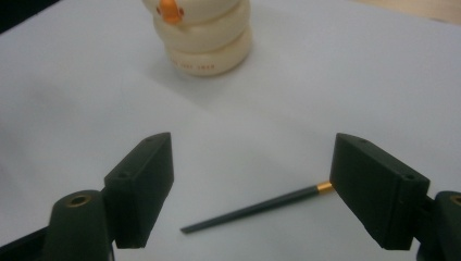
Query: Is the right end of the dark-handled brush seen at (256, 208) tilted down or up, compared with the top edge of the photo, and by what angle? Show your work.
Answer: Ends: right (331, 185); left (181, 232)
Result: 17 degrees up
